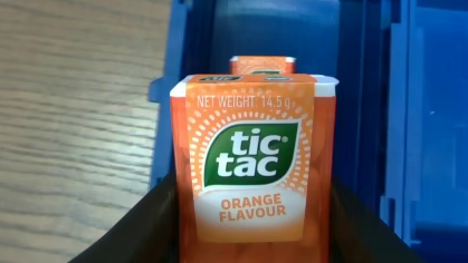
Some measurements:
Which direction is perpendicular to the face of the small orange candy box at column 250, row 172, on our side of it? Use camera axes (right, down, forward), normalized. [-0.01, 0.29, -0.96]
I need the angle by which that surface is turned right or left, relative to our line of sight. Right by 2°
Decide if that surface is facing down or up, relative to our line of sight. Down
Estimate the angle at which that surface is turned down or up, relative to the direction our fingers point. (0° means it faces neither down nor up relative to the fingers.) Up by 21°
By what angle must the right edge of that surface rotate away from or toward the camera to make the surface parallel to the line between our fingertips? Turn it toward the camera by 5°
